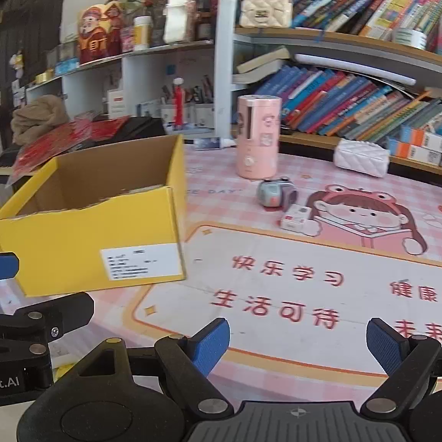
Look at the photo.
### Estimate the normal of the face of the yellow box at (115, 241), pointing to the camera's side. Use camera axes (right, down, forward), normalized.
x=0.10, y=0.52, z=-0.85

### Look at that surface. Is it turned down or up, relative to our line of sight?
down

